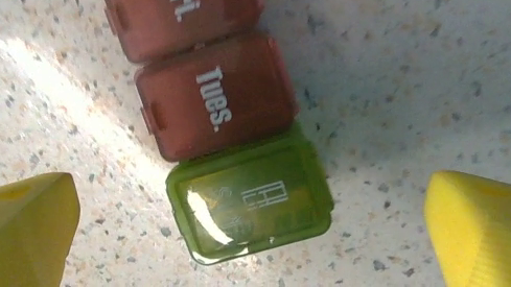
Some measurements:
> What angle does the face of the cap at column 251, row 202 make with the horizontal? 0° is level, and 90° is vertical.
4°
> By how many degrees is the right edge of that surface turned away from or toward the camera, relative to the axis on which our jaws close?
4° toward the camera
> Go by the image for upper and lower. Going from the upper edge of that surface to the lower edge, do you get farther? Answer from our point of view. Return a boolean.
true
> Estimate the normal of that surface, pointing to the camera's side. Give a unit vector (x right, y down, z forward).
[-0.06, 0.25, -0.97]
